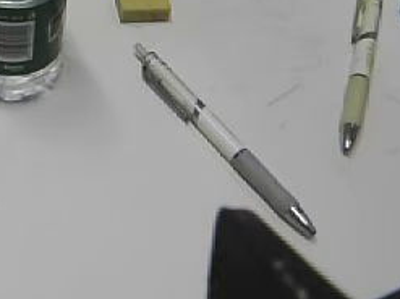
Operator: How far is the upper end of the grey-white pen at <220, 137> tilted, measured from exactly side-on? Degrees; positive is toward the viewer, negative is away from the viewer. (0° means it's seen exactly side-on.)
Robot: -21
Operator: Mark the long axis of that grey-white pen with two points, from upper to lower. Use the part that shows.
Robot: <132, 48> and <315, 234>
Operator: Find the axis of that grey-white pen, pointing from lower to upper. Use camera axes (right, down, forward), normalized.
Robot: [-0.64, -0.68, 0.36]
